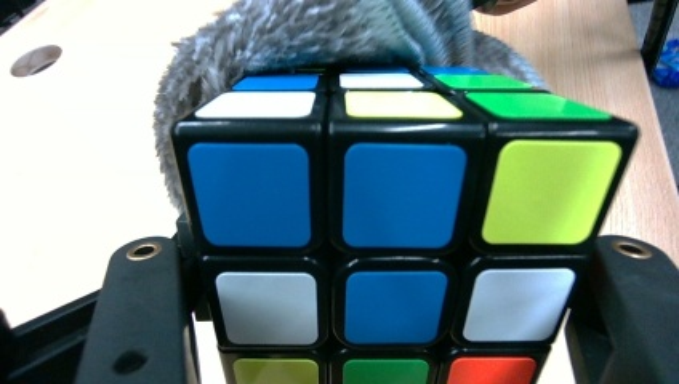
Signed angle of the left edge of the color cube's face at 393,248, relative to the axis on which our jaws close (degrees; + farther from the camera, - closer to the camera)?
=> 3
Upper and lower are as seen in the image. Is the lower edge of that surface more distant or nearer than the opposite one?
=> More distant
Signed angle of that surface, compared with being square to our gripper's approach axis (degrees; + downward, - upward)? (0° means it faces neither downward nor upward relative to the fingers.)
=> 10
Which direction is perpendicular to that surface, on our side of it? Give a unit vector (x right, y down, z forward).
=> (-0.05, 0.46, -0.89)
